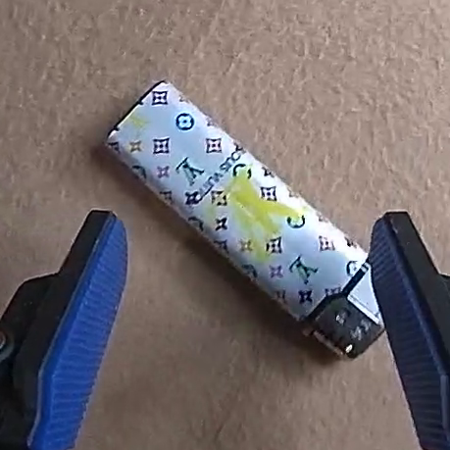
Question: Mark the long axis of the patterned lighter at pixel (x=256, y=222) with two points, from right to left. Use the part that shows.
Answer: (x=378, y=336) and (x=136, y=103)

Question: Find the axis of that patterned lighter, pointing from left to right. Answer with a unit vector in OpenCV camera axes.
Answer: (0.71, 0.70, -0.06)

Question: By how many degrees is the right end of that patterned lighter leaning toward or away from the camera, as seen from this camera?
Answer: 2° toward.

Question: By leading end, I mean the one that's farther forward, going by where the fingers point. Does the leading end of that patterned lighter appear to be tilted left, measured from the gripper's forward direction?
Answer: Yes.

